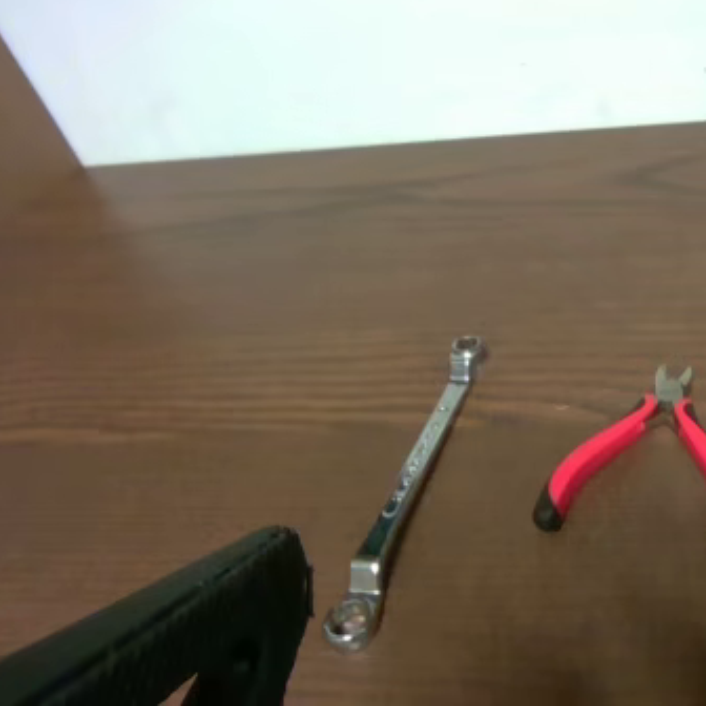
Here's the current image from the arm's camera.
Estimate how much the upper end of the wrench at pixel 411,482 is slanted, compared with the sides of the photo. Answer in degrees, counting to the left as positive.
-25
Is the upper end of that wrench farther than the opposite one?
yes
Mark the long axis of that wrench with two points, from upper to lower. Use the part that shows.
478,338 and 334,648
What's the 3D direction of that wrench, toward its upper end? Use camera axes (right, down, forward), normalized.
(0.40, -0.64, 0.66)
